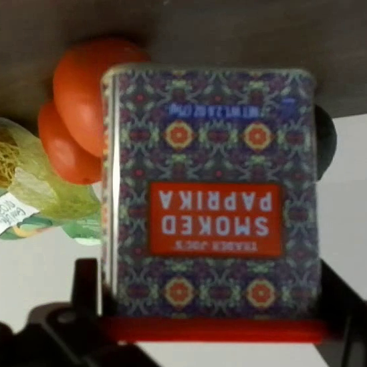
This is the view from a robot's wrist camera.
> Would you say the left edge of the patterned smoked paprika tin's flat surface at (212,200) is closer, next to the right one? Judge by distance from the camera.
Yes.
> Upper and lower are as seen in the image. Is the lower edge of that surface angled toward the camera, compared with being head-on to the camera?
Yes.
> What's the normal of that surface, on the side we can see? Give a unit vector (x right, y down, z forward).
[0.15, -0.22, -0.96]
